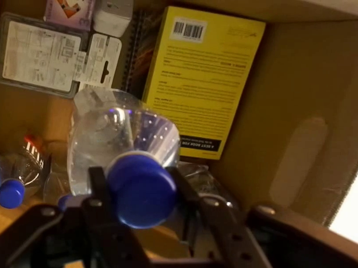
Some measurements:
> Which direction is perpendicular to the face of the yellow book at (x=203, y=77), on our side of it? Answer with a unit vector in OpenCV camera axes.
[0.31, 0.32, -0.90]
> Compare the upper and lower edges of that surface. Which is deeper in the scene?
lower
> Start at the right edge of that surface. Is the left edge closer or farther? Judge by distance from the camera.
closer
